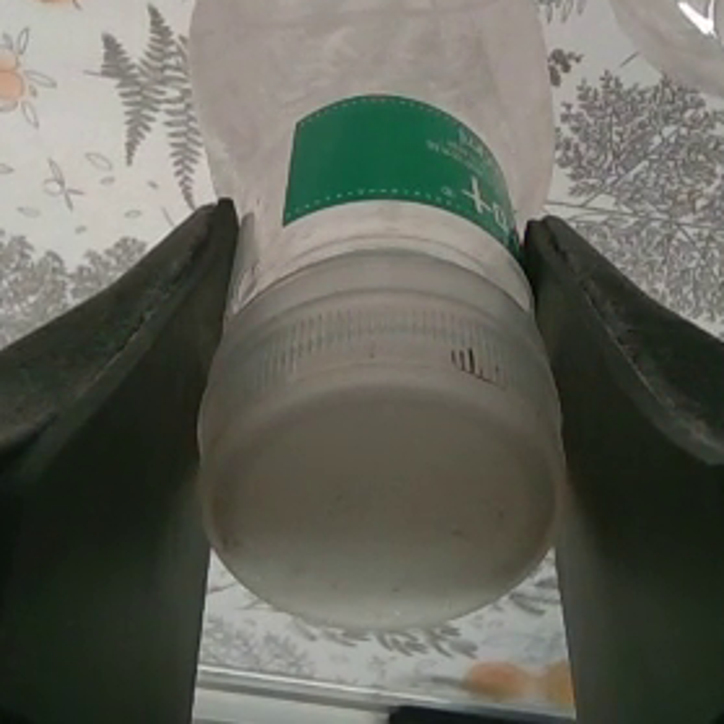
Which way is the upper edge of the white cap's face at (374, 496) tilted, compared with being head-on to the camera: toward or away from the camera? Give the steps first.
Normal (right, down, forward): (-0.01, 0.64, -0.77)
Result: toward the camera
